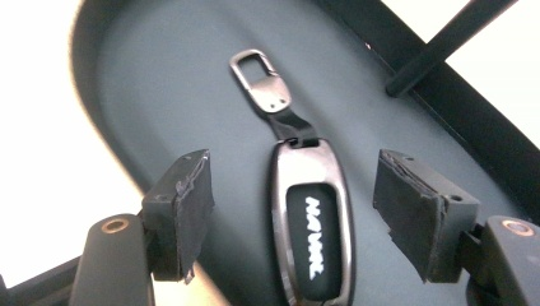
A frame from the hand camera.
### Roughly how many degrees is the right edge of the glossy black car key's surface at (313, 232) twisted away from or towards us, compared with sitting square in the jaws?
2° away from us

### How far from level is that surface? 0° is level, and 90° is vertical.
3°

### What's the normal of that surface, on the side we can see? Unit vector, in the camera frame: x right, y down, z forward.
(0.04, -0.22, -0.98)

